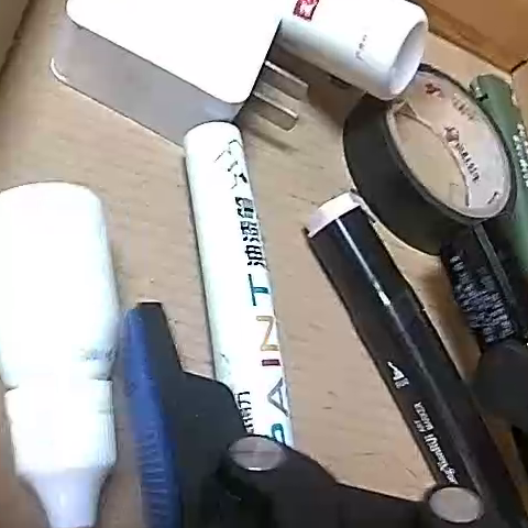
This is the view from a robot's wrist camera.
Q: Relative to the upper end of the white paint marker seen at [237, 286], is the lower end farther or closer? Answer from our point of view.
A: Closer
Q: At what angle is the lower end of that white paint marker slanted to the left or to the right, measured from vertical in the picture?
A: Right by 11 degrees
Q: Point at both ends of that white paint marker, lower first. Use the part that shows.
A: [266, 448] and [202, 124]
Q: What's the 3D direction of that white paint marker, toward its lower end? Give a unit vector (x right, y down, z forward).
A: (0.22, 0.93, -0.31)
